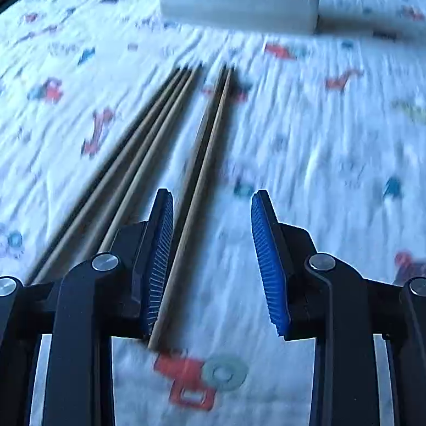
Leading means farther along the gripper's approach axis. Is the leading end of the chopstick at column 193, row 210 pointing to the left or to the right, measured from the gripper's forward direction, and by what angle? right by 14°
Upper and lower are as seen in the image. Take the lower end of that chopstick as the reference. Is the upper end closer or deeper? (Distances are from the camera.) deeper
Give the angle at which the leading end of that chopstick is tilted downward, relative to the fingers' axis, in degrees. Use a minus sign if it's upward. -31
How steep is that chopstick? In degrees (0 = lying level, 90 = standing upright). 2°
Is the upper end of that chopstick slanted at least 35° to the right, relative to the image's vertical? no
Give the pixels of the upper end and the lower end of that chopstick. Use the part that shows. column 232, row 67 and column 153, row 351
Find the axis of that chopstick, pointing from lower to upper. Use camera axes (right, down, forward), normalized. [0.21, -0.86, 0.46]
